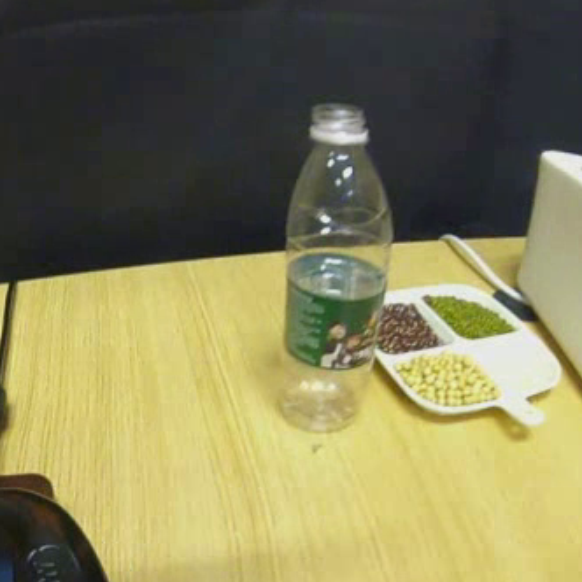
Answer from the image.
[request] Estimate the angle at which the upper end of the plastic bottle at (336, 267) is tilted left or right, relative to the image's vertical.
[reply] Right by 3°
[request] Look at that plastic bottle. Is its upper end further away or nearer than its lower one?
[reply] Nearer
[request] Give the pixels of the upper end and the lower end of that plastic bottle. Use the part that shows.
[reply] (331, 103) and (314, 431)
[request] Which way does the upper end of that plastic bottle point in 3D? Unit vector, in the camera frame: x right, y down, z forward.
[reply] [0.05, -0.93, -0.37]
